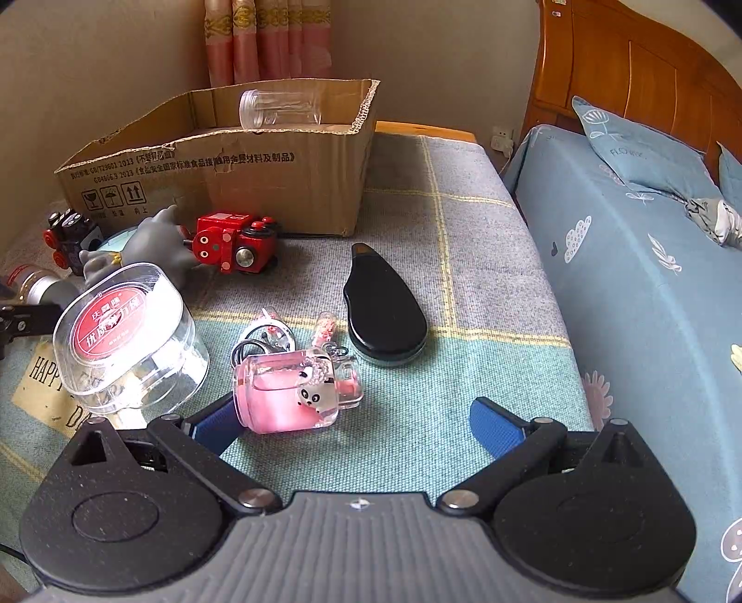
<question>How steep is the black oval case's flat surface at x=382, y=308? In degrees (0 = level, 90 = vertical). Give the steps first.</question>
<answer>Normal (right, down, forward): (0.04, -0.70, -0.71)
Up: (0.05, -0.69, -0.73)
Result: 1°</answer>
